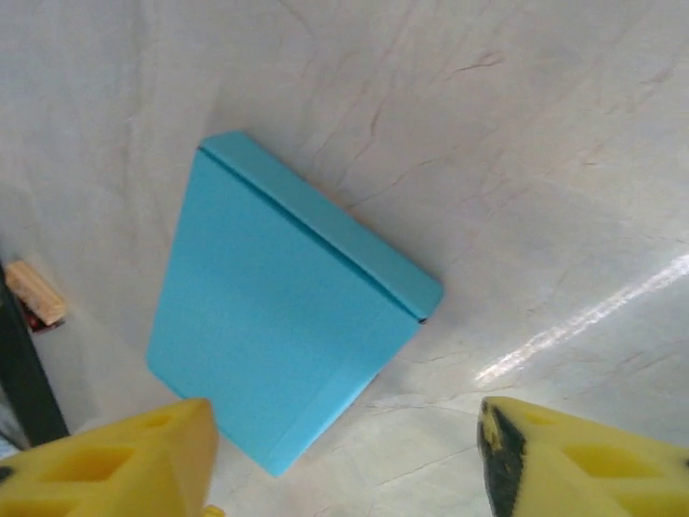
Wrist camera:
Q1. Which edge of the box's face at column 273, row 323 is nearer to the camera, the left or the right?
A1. the right edge

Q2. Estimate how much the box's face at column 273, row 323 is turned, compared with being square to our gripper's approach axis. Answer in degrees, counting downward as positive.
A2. 2

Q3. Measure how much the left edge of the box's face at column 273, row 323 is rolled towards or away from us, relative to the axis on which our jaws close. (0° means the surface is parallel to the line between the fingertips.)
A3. 27° away from us

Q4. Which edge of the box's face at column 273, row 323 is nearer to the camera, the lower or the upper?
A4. the upper edge

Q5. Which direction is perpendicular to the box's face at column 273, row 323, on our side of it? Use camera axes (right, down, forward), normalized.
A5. x=-0.45, y=0.42, z=-0.79

